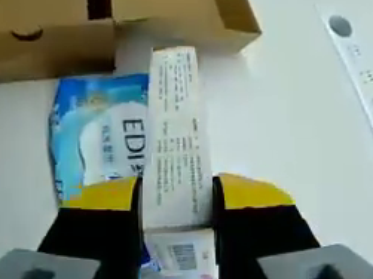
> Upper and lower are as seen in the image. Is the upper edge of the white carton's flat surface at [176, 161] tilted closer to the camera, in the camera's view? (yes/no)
no
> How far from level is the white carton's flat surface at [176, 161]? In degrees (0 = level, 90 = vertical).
24 degrees
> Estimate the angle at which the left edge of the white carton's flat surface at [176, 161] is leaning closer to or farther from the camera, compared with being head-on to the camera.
2 degrees farther from the camera
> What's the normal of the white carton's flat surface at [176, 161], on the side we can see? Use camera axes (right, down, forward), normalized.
[-0.01, -0.62, -0.78]
